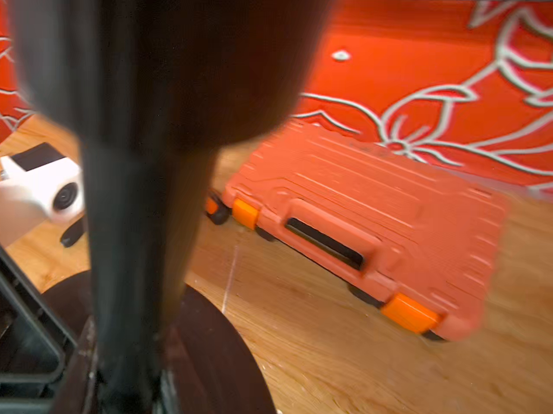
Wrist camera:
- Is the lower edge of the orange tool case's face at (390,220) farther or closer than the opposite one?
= closer
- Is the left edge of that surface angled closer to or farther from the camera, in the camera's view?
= closer
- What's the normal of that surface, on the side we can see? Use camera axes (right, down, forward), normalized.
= [0.18, -0.58, -0.80]
